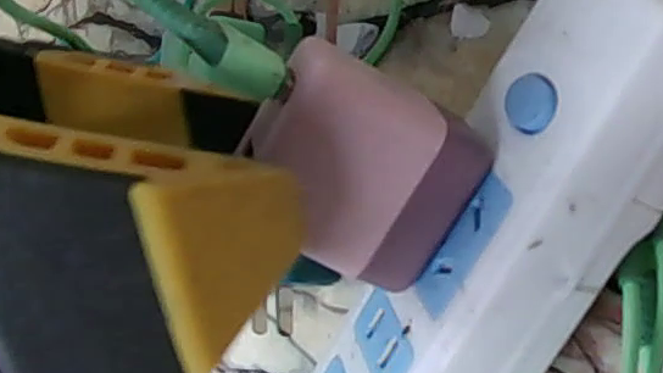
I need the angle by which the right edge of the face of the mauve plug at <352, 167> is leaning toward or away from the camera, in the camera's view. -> toward by 6 degrees
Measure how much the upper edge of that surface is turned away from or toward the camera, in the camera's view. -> toward by 17 degrees
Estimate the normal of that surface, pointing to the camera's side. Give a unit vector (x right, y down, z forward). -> (-0.13, 0.32, -0.94)
